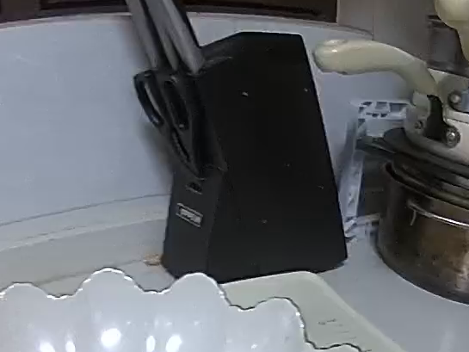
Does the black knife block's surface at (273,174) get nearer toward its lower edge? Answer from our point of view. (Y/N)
N
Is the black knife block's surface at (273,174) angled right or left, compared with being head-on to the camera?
right
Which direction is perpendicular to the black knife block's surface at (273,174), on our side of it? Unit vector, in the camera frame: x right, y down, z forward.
[0.52, 0.24, -0.82]
